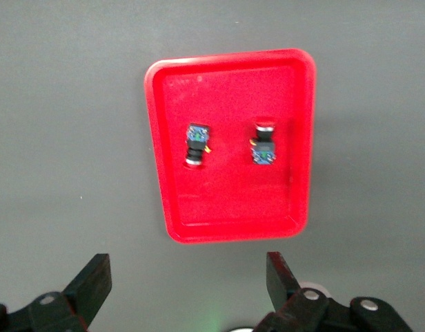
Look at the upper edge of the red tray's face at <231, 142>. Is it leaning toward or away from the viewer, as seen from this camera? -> toward
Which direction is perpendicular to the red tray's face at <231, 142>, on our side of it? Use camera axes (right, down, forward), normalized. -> x=0.01, y=0.34, z=-0.94
